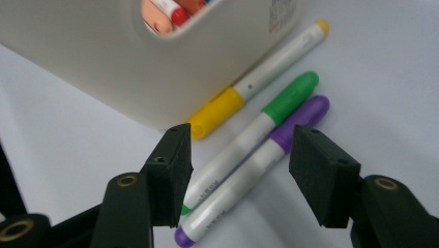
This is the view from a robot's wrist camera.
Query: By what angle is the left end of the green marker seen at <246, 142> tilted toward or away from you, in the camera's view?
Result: 8 degrees toward
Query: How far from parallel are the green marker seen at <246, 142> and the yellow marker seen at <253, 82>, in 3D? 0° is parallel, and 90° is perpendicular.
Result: 6 degrees
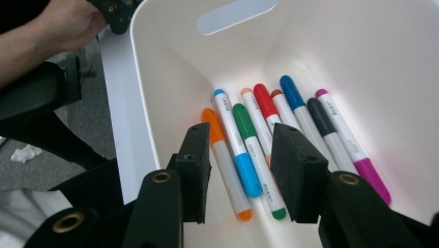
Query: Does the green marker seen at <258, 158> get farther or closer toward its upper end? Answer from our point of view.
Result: farther
